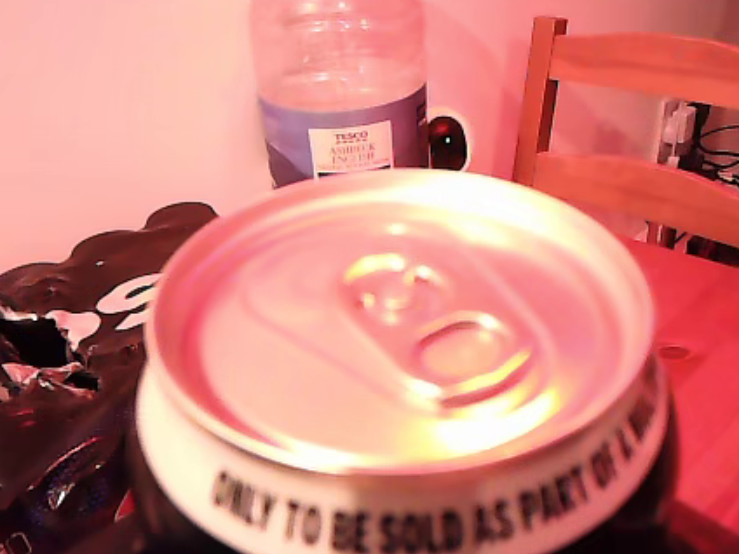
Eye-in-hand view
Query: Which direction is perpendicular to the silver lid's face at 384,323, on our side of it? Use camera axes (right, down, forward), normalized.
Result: (-0.05, -0.78, -0.62)
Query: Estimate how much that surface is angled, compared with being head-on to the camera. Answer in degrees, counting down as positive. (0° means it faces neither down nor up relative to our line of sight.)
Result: -48
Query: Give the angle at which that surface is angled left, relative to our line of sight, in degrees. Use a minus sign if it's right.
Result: 3
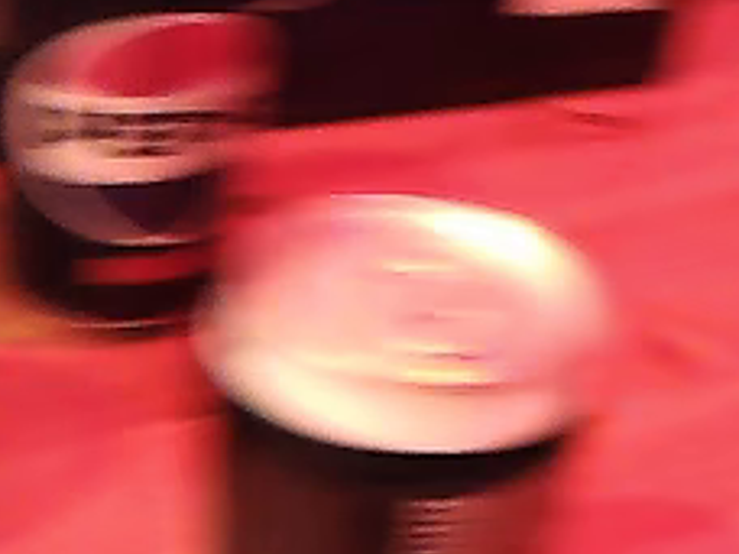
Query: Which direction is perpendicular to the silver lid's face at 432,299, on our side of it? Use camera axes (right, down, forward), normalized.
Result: (0.11, -0.80, -0.58)
